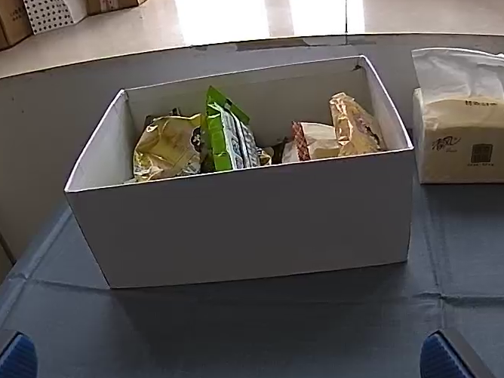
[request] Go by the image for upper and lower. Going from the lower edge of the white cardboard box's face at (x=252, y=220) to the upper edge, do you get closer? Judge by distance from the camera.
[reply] Yes.
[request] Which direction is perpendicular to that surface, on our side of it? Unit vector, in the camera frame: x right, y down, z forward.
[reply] [-0.01, 0.59, -0.81]
